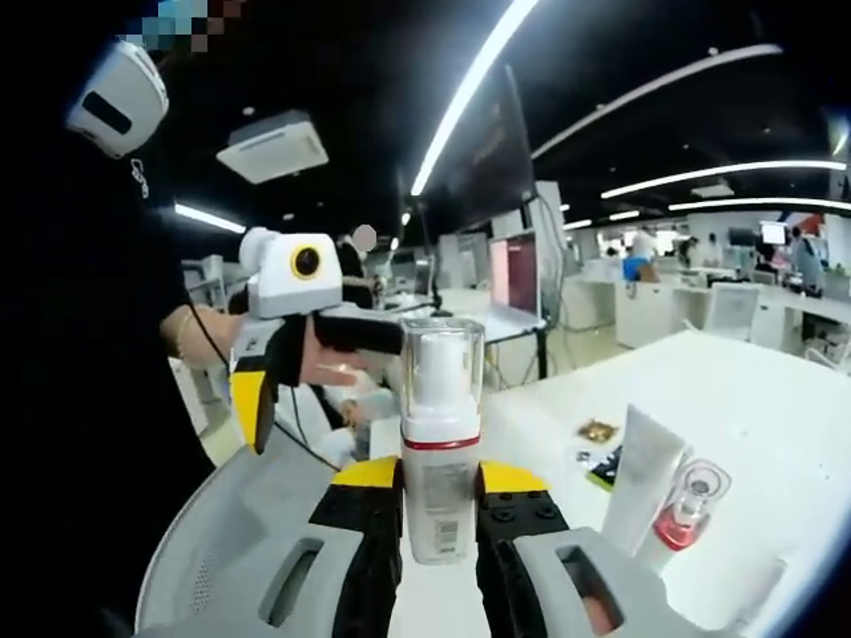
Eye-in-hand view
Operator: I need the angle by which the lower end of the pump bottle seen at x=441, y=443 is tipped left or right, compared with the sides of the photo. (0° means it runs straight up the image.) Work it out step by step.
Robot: Ends: lower x=442, y=565; upper x=441, y=318
Result: 0°
